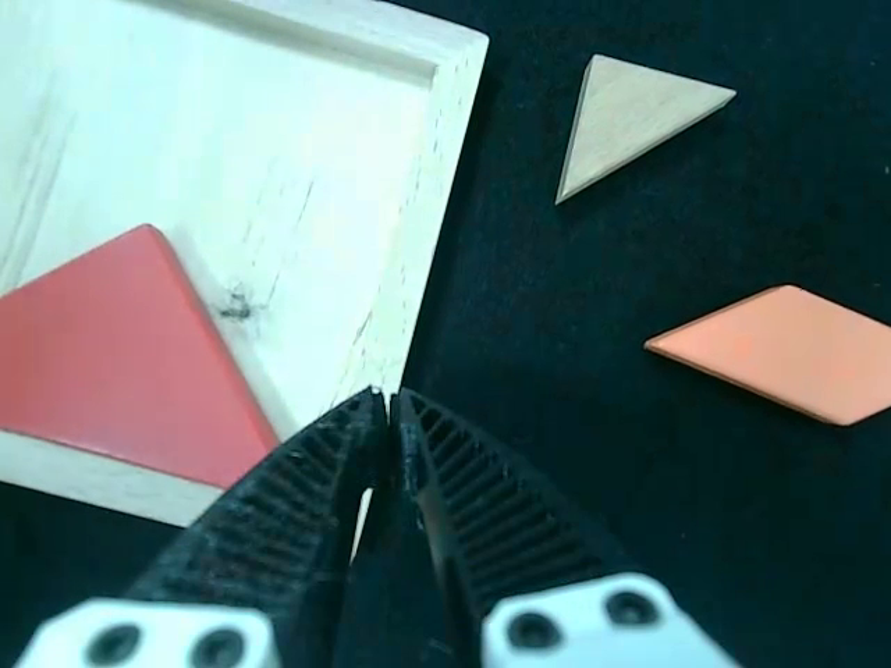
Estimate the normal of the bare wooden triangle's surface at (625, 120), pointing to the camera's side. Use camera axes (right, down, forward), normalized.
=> (0.00, -0.01, -1.00)
